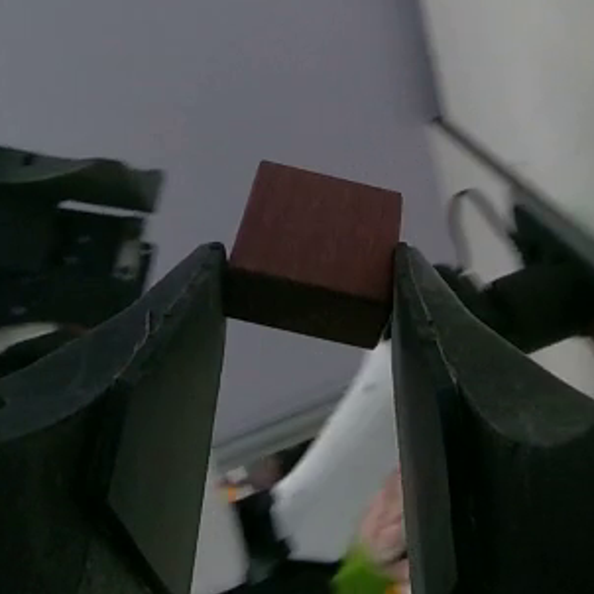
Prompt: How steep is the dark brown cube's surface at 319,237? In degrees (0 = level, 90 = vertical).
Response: 77 degrees

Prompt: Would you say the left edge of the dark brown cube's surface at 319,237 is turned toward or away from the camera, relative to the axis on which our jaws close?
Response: toward

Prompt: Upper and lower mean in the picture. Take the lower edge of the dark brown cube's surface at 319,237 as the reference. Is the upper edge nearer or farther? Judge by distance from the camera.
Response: farther

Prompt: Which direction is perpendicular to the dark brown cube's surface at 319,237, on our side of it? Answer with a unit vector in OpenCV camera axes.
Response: [0.10, -0.49, -0.87]

